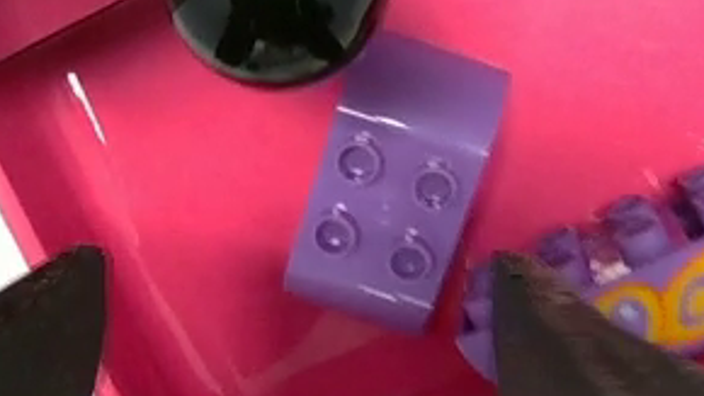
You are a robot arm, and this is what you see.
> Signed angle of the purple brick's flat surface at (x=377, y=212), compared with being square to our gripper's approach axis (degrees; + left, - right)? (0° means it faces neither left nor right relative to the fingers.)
11
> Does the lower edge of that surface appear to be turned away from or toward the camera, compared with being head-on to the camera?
away from the camera
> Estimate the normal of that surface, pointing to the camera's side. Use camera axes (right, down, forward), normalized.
[-0.12, 0.18, -0.98]
